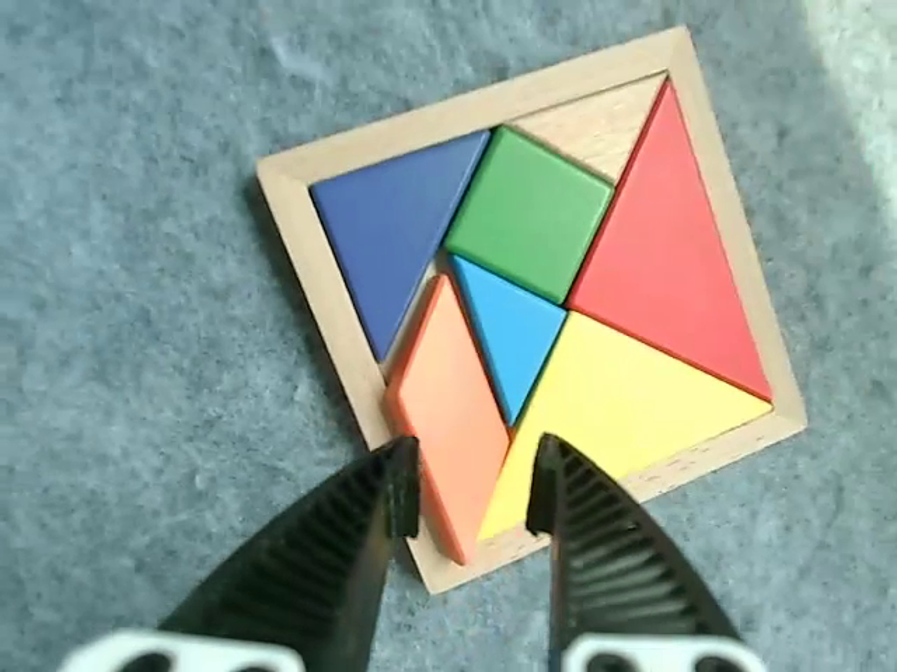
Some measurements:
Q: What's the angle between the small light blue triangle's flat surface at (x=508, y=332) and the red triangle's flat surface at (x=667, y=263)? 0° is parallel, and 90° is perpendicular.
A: 1°
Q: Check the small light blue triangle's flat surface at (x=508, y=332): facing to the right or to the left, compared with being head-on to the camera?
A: to the right
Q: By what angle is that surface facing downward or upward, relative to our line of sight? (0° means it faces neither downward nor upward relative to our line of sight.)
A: 2° downward
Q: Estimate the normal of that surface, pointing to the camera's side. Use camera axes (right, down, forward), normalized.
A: [0.17, 0.04, -0.98]
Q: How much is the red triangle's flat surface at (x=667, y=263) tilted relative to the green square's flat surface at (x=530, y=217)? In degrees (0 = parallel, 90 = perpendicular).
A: 1°
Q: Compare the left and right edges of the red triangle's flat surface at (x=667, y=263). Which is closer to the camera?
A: the left edge
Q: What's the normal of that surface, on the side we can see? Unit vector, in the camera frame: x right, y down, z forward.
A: [0.19, 0.03, -0.98]
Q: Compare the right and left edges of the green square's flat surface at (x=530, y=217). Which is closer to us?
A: the left edge
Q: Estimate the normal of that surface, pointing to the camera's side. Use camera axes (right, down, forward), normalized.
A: [0.18, 0.03, -0.98]
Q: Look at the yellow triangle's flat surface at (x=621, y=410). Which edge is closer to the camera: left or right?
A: the left edge
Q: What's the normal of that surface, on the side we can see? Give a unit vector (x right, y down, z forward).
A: [0.18, 0.05, -0.98]
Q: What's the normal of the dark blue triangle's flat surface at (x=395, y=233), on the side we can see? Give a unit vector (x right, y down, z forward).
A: [0.19, 0.03, -0.98]
